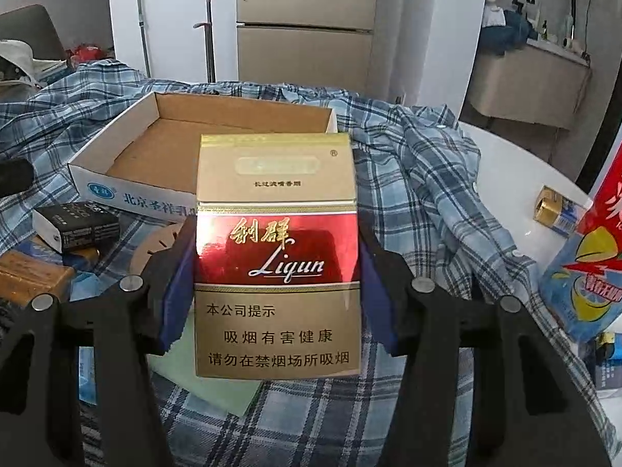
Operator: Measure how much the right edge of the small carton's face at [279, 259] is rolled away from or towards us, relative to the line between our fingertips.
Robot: 3° towards
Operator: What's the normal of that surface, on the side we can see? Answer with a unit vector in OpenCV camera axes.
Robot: x=0.07, y=-0.07, z=-0.99
